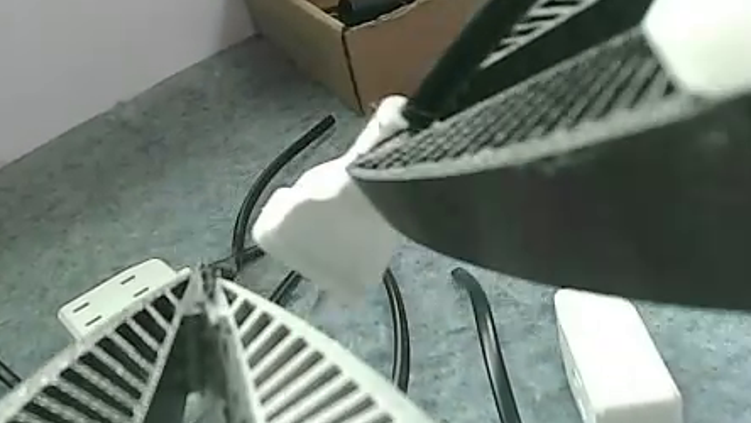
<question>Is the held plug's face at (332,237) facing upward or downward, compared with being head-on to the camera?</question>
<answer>Down.</answer>
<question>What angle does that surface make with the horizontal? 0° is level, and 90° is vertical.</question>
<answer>87 deg.</answer>
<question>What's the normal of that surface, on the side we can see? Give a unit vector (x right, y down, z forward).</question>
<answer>[-0.05, 0.61, -0.79]</answer>
